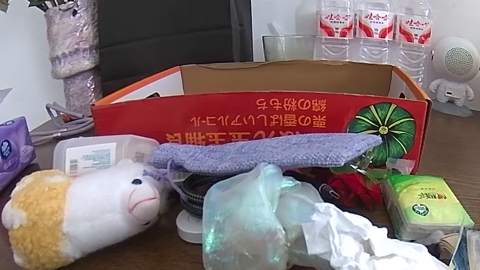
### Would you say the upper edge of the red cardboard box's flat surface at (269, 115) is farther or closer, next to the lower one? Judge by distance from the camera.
Closer.

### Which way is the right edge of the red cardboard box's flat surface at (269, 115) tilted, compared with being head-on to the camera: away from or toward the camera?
Toward the camera.

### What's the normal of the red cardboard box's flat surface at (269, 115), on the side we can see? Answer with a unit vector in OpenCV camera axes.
x=-0.25, y=0.37, z=-0.89

